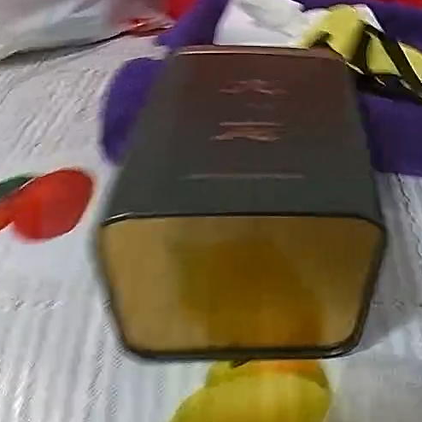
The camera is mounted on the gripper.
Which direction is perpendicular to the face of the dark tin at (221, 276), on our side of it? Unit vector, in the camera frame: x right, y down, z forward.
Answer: x=-0.06, y=0.62, z=-0.78
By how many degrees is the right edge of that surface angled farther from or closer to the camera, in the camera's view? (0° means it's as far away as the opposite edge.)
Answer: Closer by 3 degrees.
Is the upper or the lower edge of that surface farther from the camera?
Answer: Lower.
